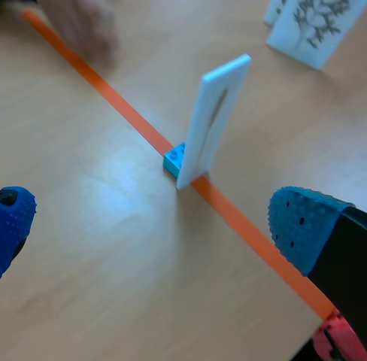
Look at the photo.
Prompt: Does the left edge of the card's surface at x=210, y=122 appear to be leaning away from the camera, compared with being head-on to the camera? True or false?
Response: false

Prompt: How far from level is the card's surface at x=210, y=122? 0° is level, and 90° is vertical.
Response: 86°

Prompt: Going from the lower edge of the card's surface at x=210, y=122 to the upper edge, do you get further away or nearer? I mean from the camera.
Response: nearer

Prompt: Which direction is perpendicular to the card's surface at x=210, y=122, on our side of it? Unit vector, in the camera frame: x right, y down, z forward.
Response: [0.65, 0.68, -0.34]

